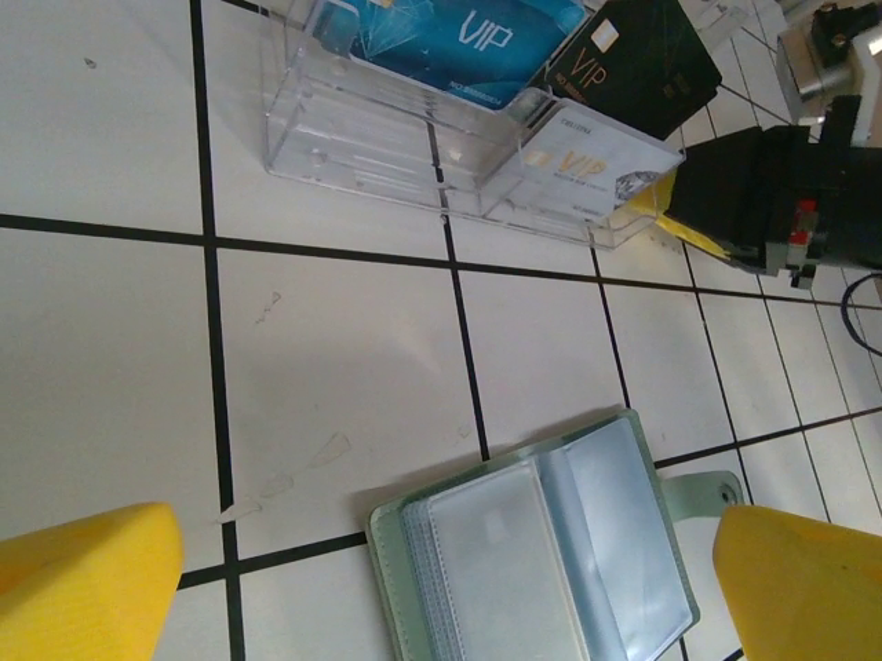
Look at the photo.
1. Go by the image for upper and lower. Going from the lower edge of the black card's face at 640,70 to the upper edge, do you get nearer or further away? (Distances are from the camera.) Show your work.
Normal (right, down, forward): x=0.15, y=0.78, z=-0.61
Result: Nearer
